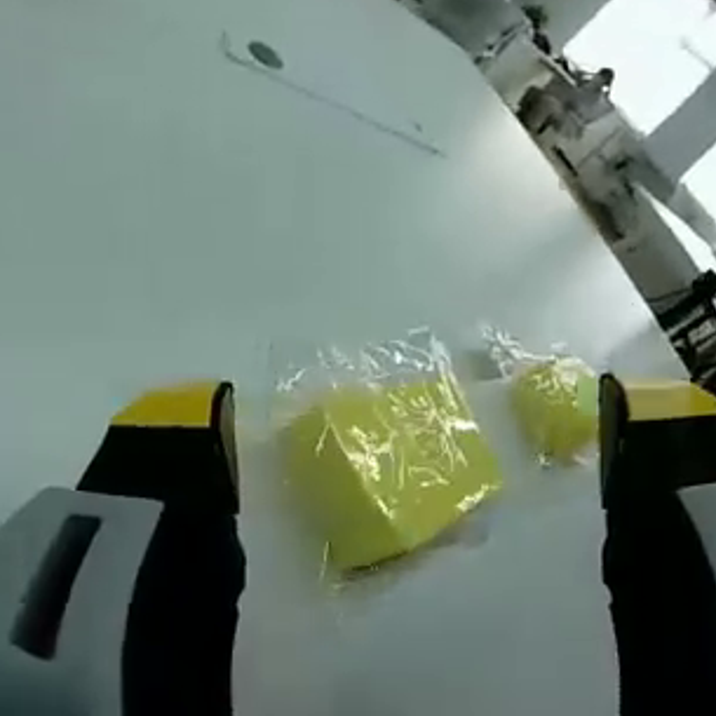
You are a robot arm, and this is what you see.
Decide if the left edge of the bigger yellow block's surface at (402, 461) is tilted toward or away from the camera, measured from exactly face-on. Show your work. Normal (right, down, forward): (0.58, -0.47, -0.66)
Result: Toward
